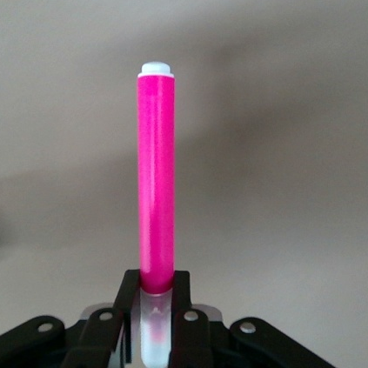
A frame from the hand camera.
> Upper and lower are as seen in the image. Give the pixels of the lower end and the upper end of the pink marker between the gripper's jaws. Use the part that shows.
(156,293) and (156,62)
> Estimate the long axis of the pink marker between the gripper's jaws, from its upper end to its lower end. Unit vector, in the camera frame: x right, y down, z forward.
x=-0.02, y=0.98, z=0.21
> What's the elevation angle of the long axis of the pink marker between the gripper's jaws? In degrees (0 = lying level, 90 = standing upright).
20°
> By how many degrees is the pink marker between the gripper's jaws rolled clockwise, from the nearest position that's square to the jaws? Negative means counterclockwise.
2
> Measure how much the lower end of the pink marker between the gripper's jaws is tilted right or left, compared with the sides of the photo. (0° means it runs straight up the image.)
0°
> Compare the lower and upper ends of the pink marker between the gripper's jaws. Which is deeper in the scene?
the lower end
